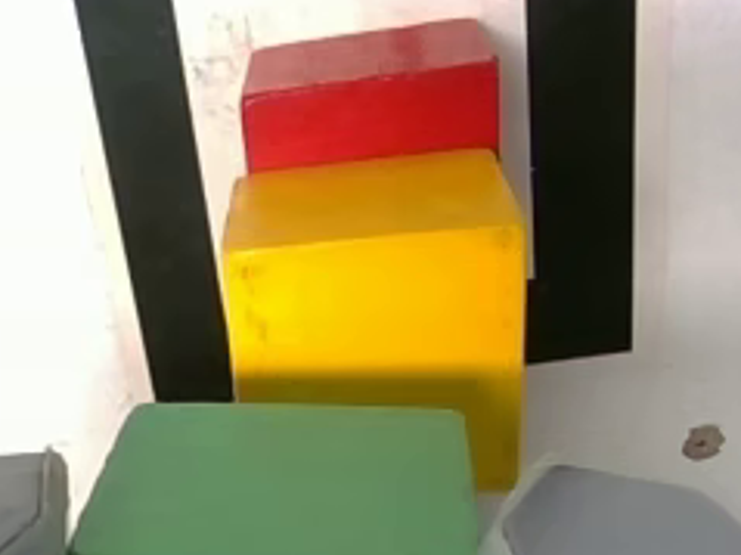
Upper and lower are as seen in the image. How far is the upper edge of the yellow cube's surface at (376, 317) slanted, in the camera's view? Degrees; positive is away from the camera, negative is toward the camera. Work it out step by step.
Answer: Normal (right, down, forward): [0.00, 0.26, -0.96]
Result: -17
